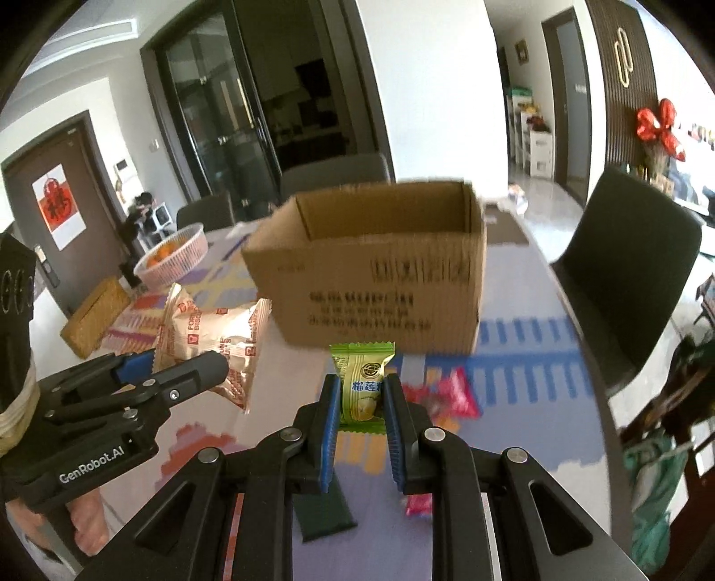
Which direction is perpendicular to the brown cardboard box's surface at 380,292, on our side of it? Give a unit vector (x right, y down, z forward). [-0.25, 0.66, -0.71]
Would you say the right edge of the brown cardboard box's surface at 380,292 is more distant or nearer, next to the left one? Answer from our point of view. Nearer
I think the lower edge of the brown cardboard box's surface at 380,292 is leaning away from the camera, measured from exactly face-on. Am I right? Yep
